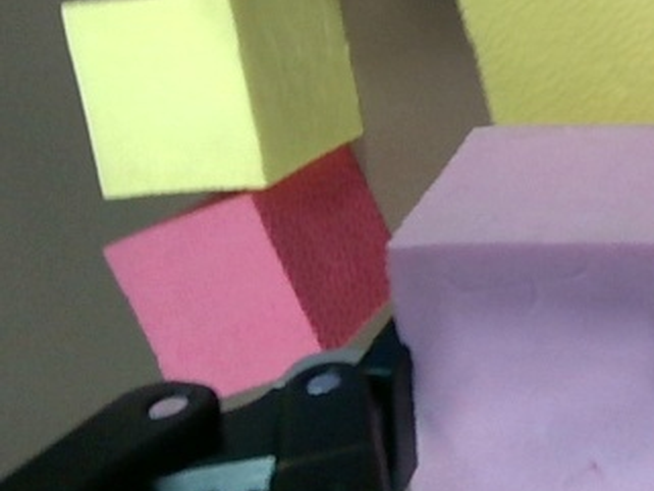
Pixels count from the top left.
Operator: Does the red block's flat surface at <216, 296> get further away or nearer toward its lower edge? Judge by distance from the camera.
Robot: further away
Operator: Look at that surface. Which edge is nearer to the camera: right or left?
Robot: right
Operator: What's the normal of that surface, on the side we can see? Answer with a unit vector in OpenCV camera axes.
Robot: (-0.50, 0.39, -0.78)
